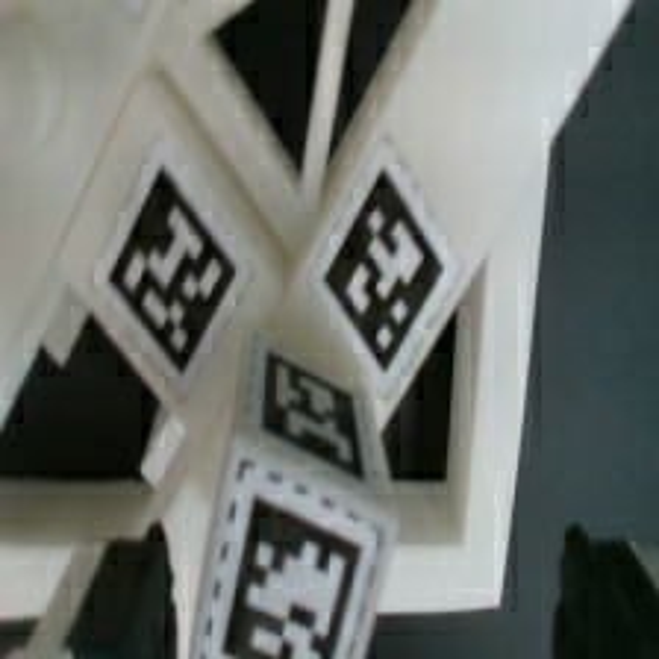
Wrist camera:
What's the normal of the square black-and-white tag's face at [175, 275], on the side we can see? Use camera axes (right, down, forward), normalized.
[0.07, 0.35, -0.94]
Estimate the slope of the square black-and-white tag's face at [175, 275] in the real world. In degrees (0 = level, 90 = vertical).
1 deg
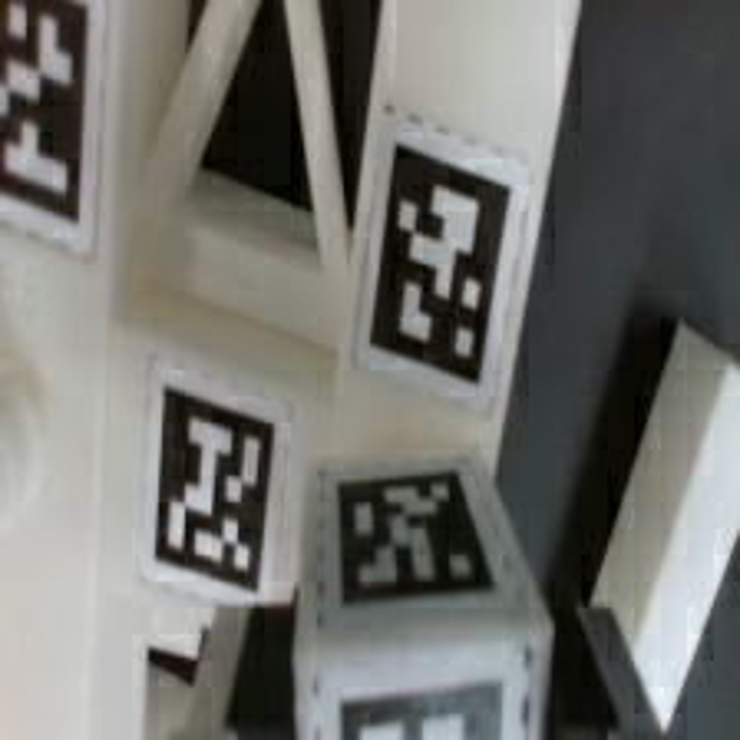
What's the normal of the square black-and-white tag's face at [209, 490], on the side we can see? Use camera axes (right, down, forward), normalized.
[-0.02, 0.28, -0.96]
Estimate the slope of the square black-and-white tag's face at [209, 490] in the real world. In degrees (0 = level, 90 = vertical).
1 deg
